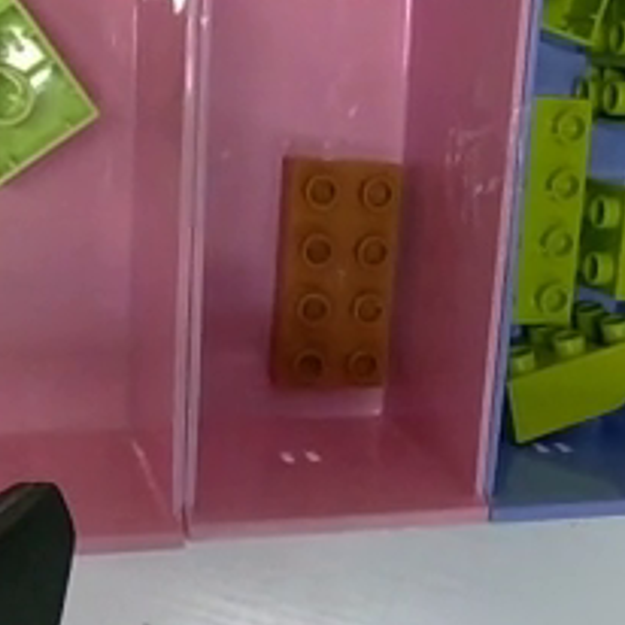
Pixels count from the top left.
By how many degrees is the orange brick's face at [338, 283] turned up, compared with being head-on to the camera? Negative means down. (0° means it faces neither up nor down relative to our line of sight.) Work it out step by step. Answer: Normal (right, down, forward): [0.27, 0.22, -0.94]
Result: -12
